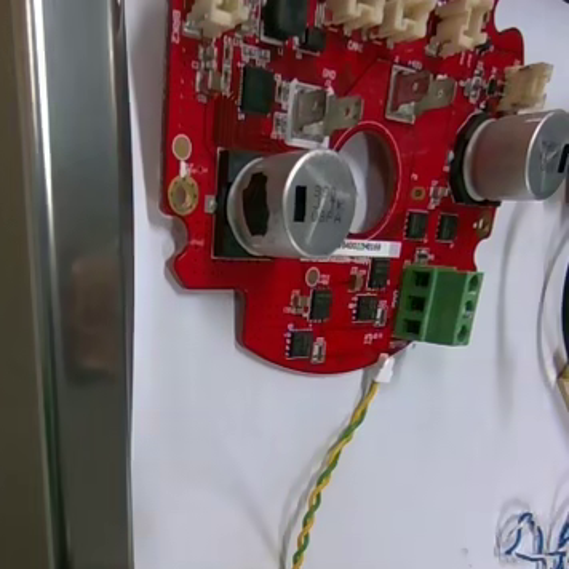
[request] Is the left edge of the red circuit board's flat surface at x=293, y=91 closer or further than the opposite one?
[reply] Closer
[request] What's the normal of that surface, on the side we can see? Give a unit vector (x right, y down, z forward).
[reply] [0.68, 0.00, -0.73]
